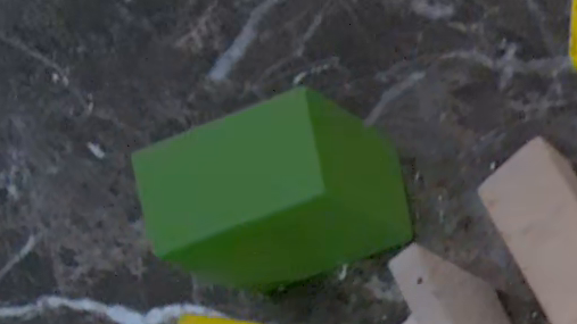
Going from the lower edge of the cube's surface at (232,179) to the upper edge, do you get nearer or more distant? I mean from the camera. More distant
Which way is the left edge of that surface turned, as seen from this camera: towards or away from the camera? Away from the camera
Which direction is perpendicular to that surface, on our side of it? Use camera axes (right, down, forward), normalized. (-0.72, -0.33, -0.61)
